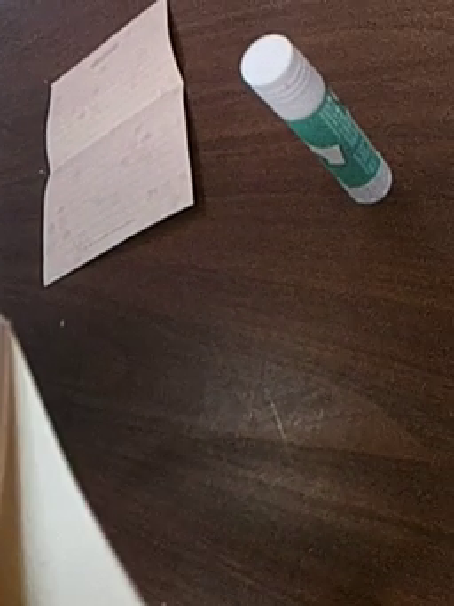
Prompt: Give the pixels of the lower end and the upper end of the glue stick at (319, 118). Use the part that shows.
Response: (381, 198) and (252, 43)

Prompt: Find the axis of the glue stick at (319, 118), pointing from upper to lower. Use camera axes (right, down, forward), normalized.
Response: (0.56, 0.39, 0.73)

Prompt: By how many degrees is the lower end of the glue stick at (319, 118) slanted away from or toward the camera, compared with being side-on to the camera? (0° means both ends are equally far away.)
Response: 44 degrees away

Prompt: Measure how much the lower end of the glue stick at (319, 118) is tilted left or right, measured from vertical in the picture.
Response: 40 degrees right

